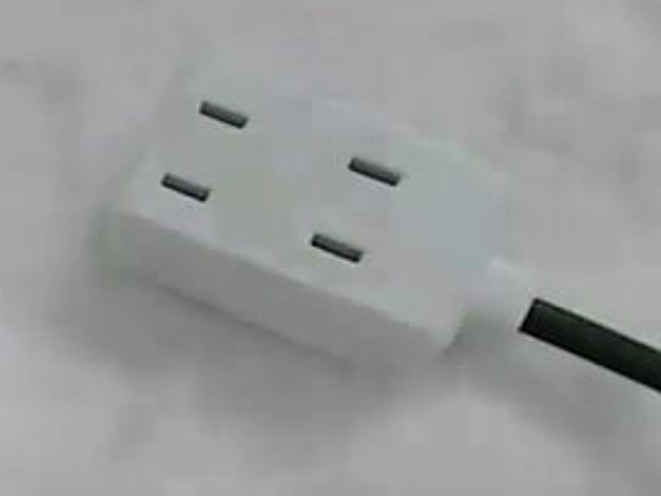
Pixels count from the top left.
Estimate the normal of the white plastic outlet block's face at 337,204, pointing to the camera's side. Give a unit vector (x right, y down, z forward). [0.14, -0.34, -0.93]
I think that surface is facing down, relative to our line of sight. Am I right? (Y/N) N
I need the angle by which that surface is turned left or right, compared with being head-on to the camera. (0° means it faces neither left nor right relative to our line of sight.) right by 9 deg
